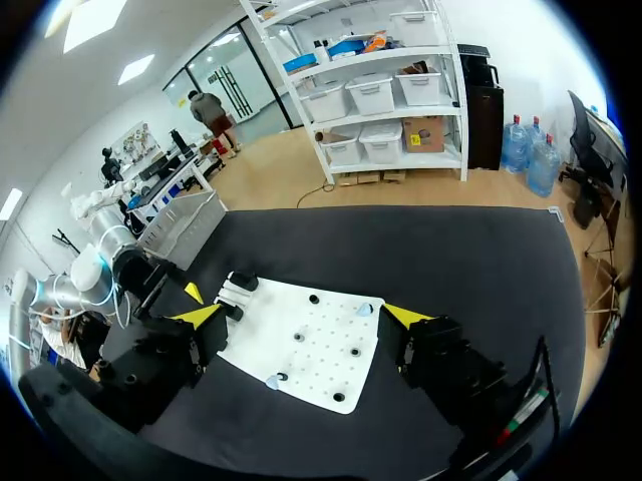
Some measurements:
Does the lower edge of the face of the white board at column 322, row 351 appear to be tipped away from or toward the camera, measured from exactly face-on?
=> toward
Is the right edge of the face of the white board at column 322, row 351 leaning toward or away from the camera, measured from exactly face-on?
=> toward
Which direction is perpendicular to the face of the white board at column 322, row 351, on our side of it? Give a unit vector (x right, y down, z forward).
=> [-0.33, -0.62, -0.71]
